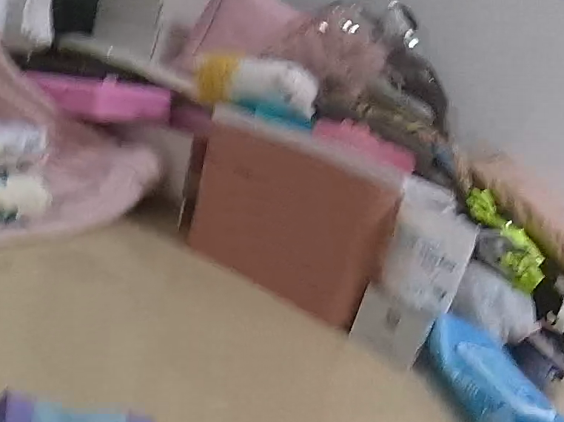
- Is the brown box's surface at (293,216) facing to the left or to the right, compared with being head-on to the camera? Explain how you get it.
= Normal (right, down, forward): (-0.45, -0.03, -0.89)
Result: left
